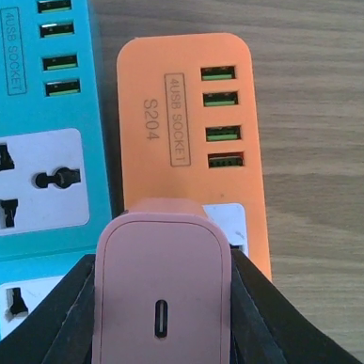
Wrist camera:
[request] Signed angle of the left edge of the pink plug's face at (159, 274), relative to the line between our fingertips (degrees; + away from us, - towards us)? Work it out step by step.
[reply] Normal (right, down, forward): (0.06, 0.02, -1.00)
Line between the fingertips: (1.00, -0.02, 0.06)
Result: 0
